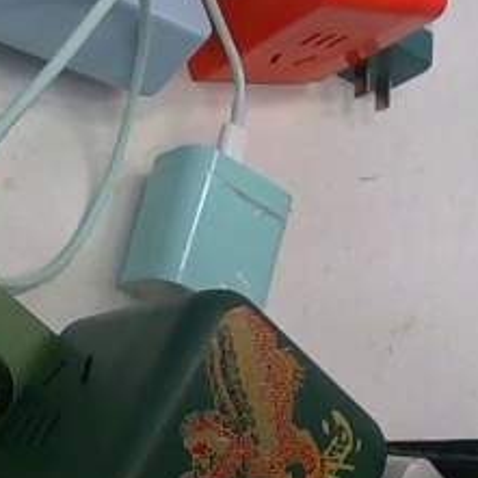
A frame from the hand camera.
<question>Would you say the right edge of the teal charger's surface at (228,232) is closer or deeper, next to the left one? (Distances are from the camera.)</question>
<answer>Deeper</answer>
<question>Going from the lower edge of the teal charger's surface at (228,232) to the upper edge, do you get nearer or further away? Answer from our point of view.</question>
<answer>Further away</answer>
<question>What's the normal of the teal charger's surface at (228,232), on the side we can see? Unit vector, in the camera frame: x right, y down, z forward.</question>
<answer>x=0.65, y=-0.12, z=-0.75</answer>
